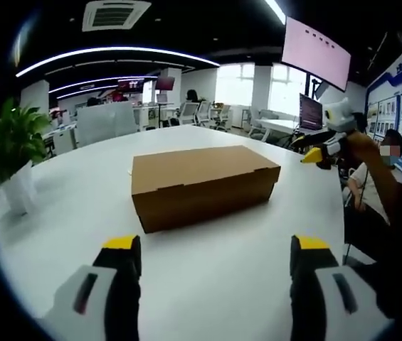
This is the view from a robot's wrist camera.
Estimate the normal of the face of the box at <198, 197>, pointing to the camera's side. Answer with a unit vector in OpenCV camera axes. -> [0.37, 0.47, -0.80]
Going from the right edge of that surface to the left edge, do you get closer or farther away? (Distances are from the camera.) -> closer
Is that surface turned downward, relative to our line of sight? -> yes
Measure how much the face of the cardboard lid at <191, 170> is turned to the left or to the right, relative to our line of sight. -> 0°
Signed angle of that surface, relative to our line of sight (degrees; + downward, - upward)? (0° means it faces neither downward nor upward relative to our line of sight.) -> -63
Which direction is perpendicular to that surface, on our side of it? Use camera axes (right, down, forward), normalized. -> [0.03, -0.89, -0.45]
